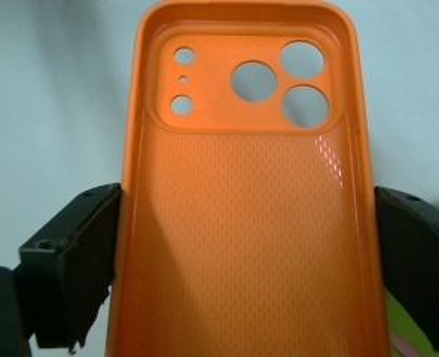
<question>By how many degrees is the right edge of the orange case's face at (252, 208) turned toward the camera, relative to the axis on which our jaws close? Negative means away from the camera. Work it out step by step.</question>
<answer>Normal (right, down, forward): [0.00, -0.22, -0.97]
Line between the fingertips: [1.00, 0.01, 0.03]
Result: 2</answer>
